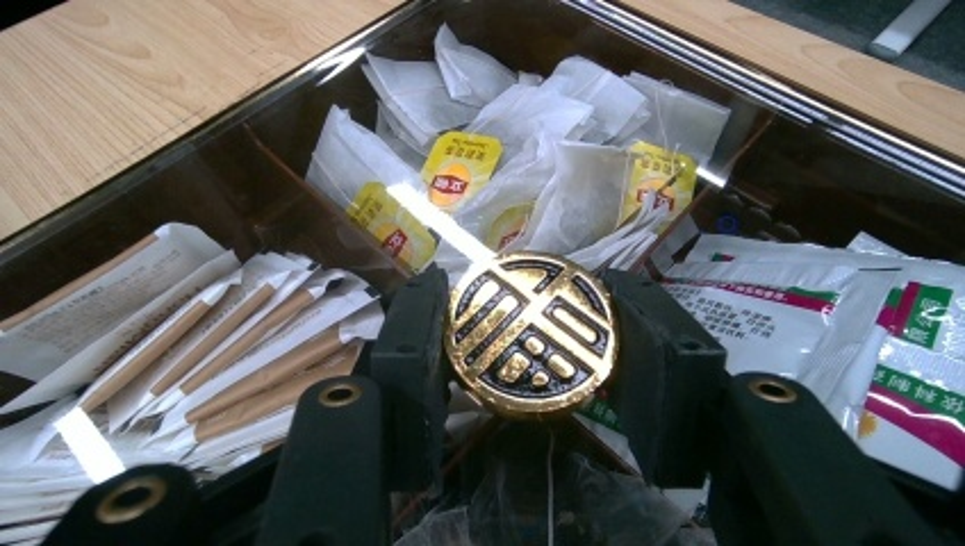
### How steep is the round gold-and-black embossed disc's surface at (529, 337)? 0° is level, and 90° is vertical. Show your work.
Normal (right, down, forward): (-0.09, -0.54, -0.84)
Up: (-0.06, -0.48, -0.88)
Result: 5 degrees

